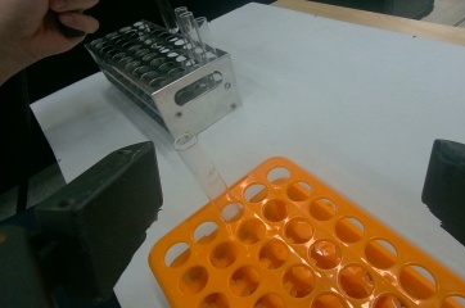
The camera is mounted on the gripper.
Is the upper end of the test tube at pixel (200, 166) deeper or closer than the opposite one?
closer
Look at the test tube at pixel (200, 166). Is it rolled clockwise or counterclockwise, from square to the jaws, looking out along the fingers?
counterclockwise
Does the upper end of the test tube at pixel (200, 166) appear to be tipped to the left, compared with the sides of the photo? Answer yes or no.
yes
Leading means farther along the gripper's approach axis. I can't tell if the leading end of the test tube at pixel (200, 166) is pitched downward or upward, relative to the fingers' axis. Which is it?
downward
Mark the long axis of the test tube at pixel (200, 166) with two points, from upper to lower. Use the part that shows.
(180, 136) and (221, 194)
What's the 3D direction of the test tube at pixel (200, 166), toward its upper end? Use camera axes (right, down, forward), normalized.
[-0.39, -0.70, -0.60]
